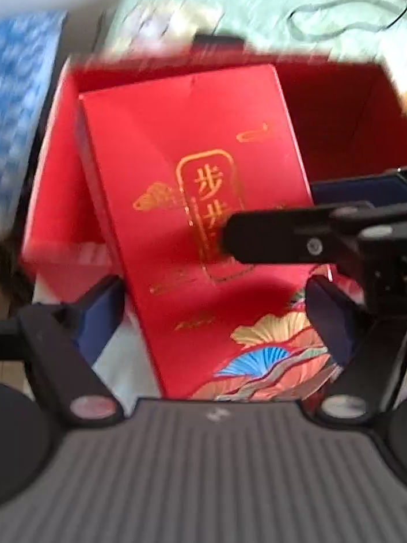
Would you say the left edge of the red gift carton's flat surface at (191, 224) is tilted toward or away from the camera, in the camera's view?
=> Toward the camera.
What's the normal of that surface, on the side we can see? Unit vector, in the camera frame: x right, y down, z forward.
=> (0.24, 0.03, -0.97)
